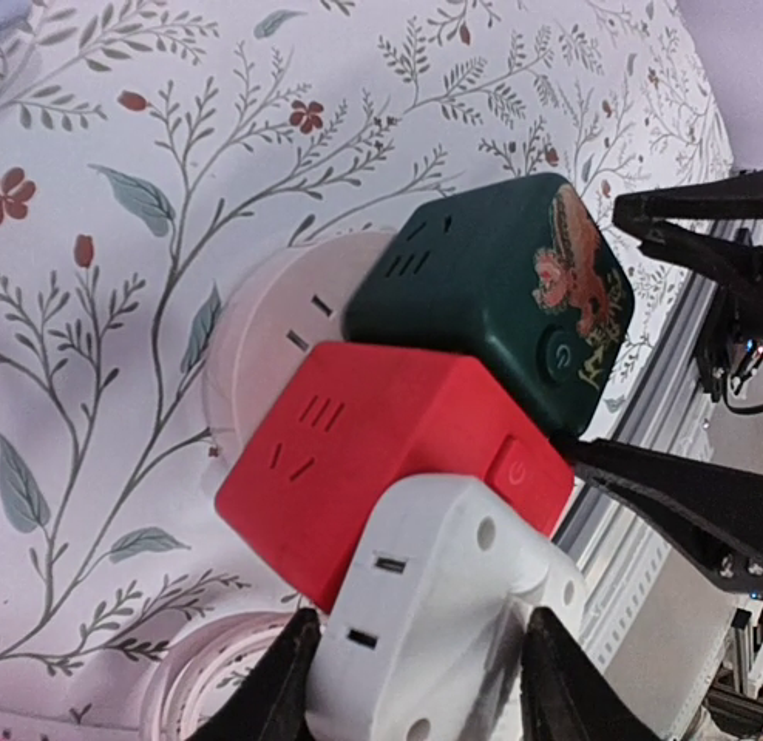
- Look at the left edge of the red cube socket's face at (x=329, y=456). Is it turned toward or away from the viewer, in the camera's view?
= away
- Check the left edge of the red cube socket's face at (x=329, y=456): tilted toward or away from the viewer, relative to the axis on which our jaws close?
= away
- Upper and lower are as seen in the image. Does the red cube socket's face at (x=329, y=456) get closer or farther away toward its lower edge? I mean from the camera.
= closer
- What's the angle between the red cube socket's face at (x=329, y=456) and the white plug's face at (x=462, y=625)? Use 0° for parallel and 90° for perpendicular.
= 90°
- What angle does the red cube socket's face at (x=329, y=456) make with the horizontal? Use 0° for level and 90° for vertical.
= 86°
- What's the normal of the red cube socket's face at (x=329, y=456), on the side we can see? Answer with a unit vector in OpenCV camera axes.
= (-0.62, -0.55, -0.56)
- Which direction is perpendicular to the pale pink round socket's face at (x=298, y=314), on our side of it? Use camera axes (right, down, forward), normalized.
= (0.48, 0.01, -0.87)
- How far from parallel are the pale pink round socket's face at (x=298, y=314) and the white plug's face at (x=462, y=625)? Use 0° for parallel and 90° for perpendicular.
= 16°
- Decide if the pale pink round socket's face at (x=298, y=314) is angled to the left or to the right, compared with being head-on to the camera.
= right
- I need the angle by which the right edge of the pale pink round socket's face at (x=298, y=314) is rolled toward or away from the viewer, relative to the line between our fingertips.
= 33° away
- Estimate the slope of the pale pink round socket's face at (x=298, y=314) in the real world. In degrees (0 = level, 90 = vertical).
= 7°
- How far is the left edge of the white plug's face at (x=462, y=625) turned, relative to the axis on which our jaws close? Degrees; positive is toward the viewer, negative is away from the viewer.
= 49
